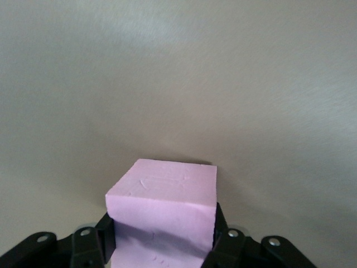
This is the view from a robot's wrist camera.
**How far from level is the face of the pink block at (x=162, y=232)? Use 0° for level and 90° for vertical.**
1°.

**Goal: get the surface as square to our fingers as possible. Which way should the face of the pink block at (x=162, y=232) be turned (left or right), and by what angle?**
Turn it 8° right.

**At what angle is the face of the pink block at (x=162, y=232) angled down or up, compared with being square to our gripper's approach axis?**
9° down.

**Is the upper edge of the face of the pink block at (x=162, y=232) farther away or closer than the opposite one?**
Closer.

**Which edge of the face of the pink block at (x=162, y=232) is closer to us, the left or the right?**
Right.

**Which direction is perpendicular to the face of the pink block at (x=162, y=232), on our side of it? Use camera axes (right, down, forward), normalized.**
x=-0.14, y=0.23, z=-0.96

